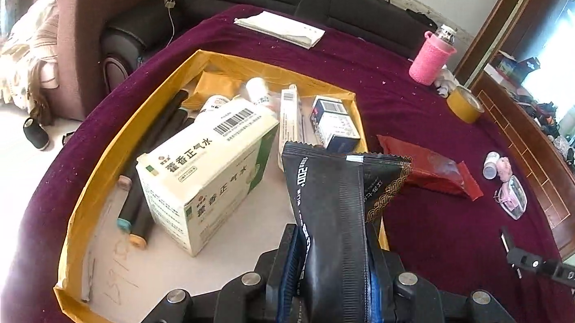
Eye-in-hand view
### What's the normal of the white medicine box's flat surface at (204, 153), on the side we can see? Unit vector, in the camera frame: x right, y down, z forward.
(0.30, -0.64, -0.71)

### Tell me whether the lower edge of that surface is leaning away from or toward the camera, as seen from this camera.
Toward the camera.

